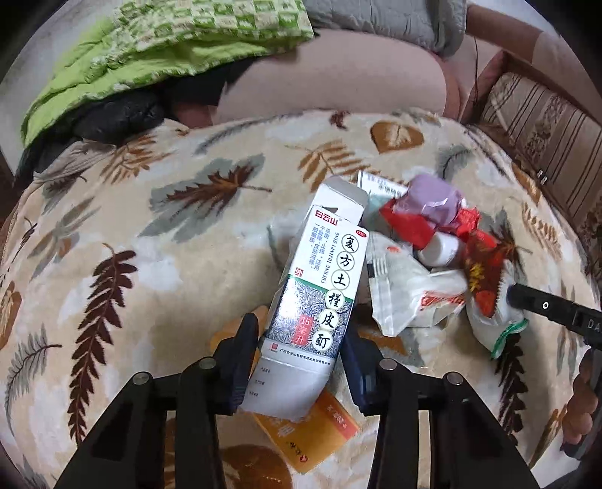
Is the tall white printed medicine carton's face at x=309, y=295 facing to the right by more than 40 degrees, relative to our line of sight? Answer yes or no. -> No.
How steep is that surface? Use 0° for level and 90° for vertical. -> 21 degrees.
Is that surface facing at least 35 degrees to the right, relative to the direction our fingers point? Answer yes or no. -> No.
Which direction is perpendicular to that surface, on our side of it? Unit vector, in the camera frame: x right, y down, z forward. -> x=0.23, y=-0.32, z=-0.92
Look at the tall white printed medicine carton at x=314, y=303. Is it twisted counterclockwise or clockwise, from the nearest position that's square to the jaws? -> CW.
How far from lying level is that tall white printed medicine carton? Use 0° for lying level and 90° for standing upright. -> 14 degrees.
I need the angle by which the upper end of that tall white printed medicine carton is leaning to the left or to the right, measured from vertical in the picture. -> Right by 16 degrees.
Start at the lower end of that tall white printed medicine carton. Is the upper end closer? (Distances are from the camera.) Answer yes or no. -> No.
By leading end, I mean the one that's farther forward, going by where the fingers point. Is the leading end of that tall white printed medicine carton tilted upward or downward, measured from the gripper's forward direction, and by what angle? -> Up by 55 degrees.
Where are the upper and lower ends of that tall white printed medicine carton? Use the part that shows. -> x=346, y=181 and x=277, y=422
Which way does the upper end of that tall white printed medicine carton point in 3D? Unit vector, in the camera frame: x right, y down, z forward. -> x=0.28, y=-0.88, z=0.39
